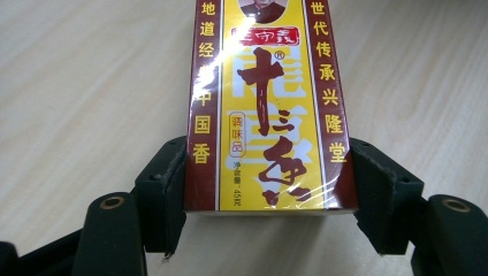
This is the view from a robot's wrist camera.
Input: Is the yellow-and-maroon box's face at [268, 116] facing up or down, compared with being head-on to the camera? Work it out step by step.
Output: Normal (right, down, forward): x=-0.01, y=-0.31, z=-0.95
Result: up
